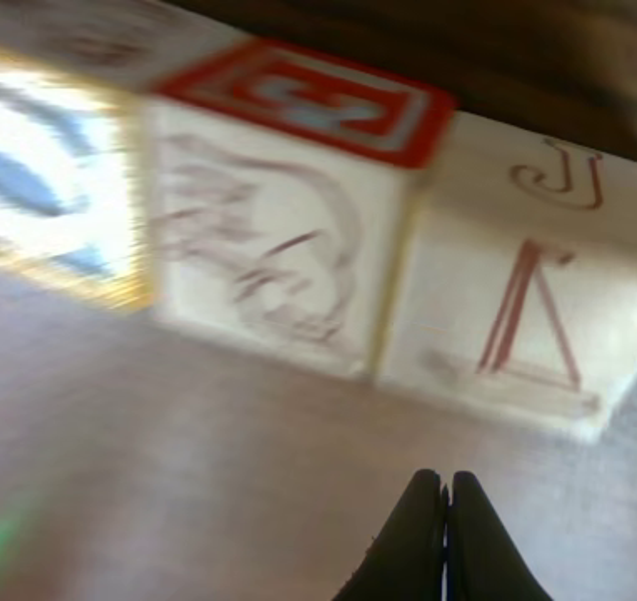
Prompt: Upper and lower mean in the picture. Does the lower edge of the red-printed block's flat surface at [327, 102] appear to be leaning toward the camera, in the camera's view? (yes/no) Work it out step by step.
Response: Normal (right, down, forward): [0.09, -0.77, -0.63]
Result: yes

